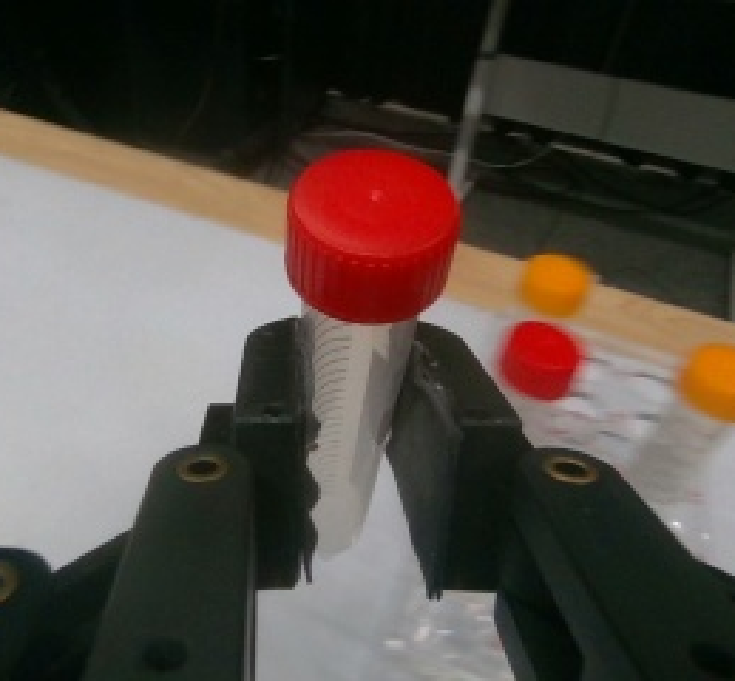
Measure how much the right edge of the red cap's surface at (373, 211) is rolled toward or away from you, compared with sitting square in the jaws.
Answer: 1 degree away from me
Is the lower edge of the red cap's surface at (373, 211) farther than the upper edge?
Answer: Nope
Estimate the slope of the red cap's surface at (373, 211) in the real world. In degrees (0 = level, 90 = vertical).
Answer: 16 degrees
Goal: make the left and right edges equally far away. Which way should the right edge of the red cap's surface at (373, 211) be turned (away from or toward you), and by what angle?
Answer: Turn it 10 degrees toward me
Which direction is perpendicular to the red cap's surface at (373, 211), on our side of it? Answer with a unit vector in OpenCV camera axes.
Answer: (0.13, -0.52, -0.84)
